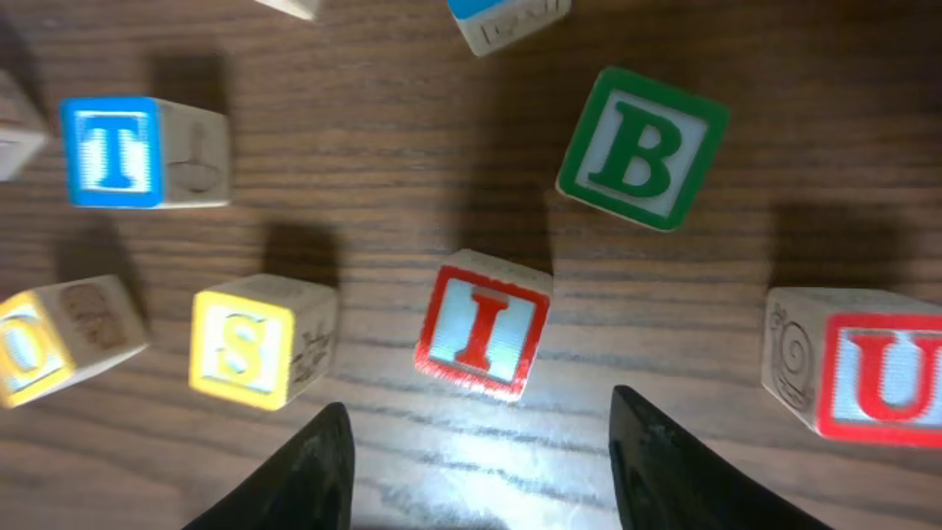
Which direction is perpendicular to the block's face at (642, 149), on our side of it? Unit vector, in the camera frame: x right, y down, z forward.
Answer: x=-0.17, y=0.10, z=-0.98
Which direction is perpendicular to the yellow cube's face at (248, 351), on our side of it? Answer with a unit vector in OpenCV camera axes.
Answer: x=-0.16, y=0.14, z=-0.98
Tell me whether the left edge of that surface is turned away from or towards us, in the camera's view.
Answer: away from us
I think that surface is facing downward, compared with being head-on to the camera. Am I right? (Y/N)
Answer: Y
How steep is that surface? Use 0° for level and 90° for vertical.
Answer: 0°
